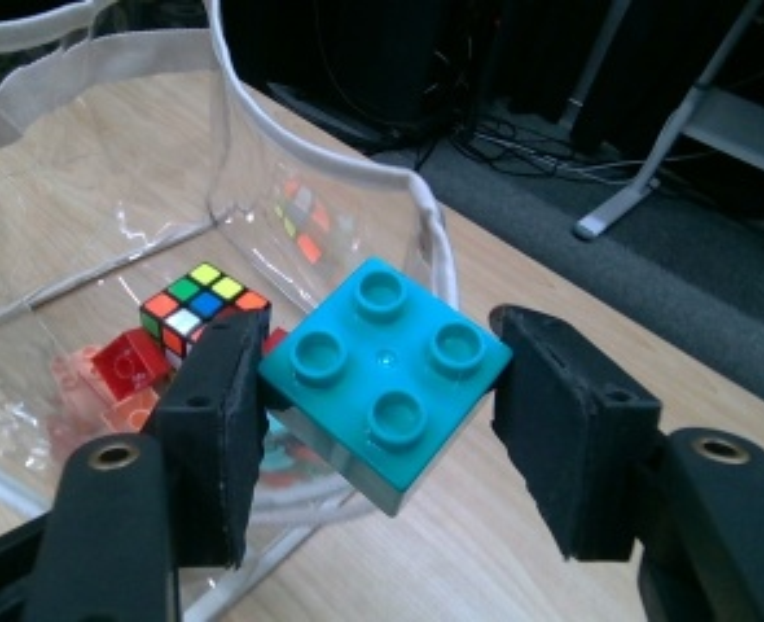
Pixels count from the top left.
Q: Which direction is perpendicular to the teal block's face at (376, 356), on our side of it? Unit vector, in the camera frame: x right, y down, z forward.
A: [0.04, -0.51, -0.86]
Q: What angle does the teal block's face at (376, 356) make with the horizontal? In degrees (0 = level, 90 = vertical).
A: 16°.
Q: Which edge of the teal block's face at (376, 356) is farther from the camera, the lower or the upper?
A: Upper.
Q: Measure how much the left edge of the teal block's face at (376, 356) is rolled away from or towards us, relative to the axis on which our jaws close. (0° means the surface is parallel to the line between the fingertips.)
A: 2° away.
